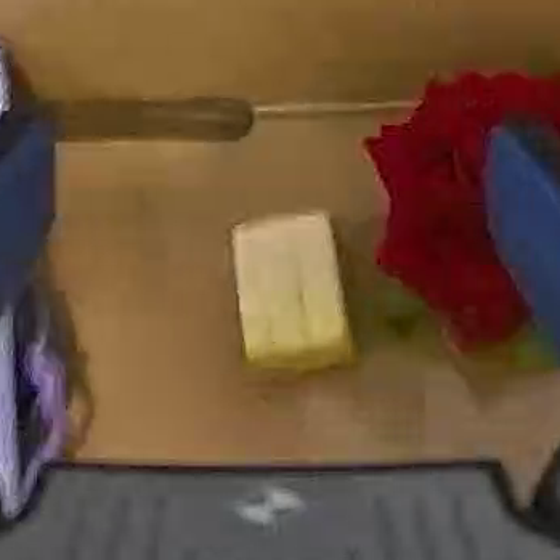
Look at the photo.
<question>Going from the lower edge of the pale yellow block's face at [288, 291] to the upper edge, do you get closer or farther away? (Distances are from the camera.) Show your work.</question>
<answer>Normal (right, down, forward): (-0.21, -0.42, -0.88)
Result: farther away</answer>
